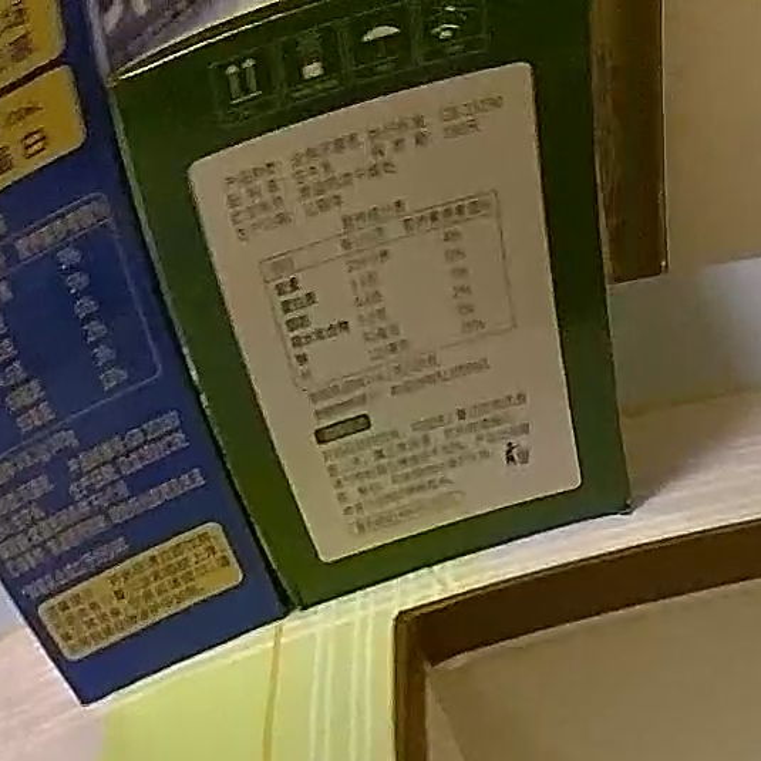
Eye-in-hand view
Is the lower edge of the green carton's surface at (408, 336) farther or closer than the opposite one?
Farther
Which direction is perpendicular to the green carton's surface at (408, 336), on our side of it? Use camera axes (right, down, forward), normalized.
x=0.01, y=0.50, z=-0.87
